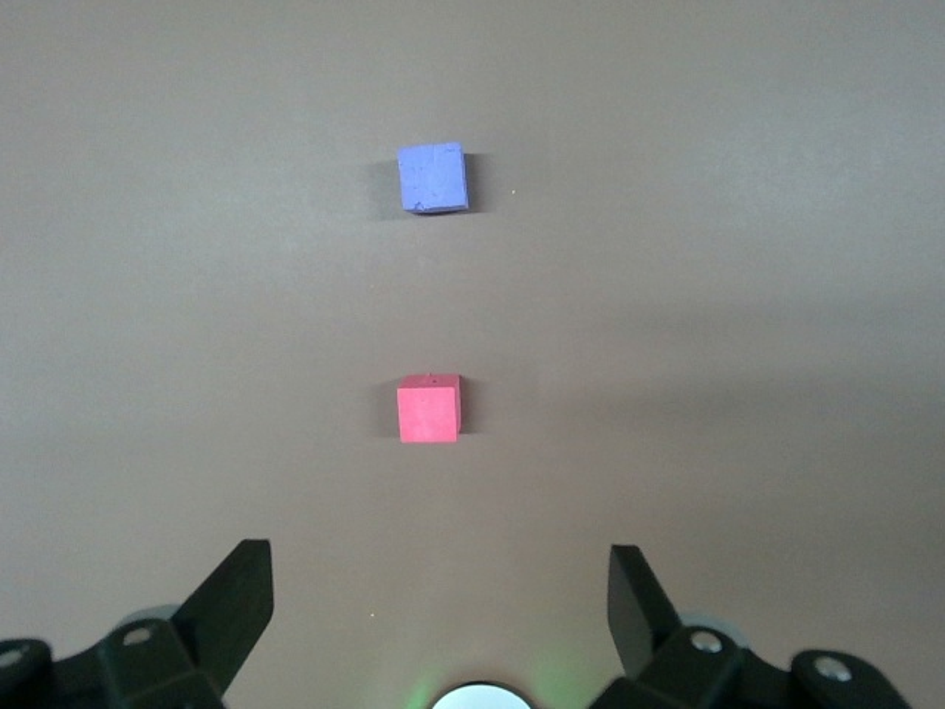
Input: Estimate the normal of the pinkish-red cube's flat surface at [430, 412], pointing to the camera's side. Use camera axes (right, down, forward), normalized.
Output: [-0.05, 0.21, -0.98]
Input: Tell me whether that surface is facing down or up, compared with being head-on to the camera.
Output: Down.
